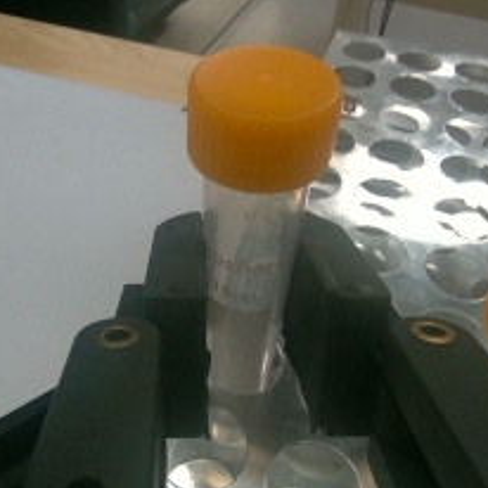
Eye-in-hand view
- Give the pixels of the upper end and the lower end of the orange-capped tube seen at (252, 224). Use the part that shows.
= (266, 45) and (239, 394)
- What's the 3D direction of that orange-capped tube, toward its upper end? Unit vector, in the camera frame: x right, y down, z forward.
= (0.04, -0.64, -0.76)
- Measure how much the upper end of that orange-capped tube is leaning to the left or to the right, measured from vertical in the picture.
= to the right by 4°
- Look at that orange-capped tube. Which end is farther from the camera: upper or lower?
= the lower end
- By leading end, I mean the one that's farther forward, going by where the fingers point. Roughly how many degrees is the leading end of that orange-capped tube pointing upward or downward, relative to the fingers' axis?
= downward by 55°
